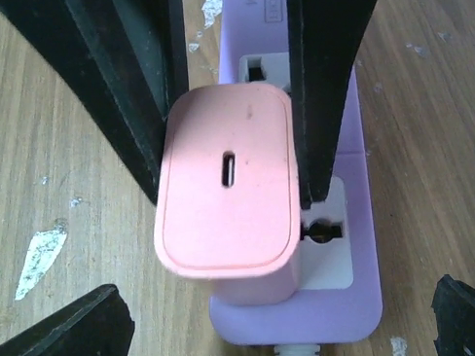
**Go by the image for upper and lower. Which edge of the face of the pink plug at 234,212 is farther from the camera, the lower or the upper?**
upper

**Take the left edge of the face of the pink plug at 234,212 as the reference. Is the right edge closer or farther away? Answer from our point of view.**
closer

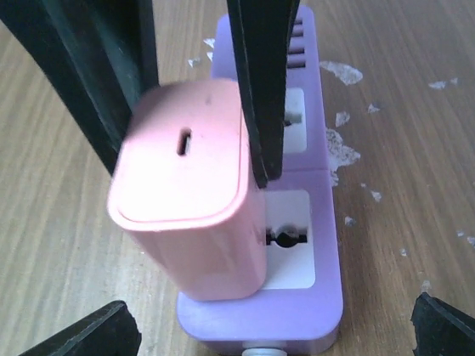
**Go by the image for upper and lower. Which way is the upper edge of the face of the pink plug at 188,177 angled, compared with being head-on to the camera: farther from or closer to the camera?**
farther

